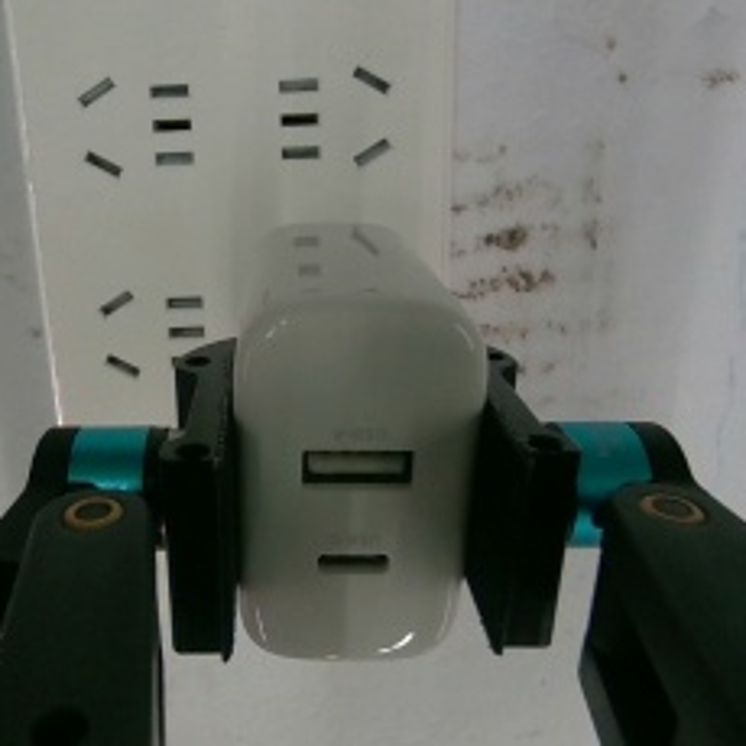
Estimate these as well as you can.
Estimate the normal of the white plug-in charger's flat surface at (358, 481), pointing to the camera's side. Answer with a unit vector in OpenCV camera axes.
[0.16, 0.31, -0.94]

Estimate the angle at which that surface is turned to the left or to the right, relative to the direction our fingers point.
Right by 1 degree

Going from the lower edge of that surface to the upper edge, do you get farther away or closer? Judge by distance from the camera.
Closer

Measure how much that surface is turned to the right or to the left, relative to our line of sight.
Right by 9 degrees

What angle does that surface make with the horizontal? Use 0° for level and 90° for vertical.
1 degree

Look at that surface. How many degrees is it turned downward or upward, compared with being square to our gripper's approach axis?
Up by 1 degree

